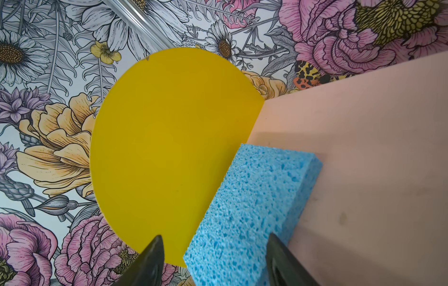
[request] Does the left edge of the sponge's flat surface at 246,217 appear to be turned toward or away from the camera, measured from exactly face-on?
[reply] Away
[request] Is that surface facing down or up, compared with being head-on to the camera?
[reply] Up
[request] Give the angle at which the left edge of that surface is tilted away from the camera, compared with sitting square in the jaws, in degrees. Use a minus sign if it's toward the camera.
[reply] 44
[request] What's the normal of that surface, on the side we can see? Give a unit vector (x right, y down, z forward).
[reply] x=-0.67, y=-0.53, z=-0.52
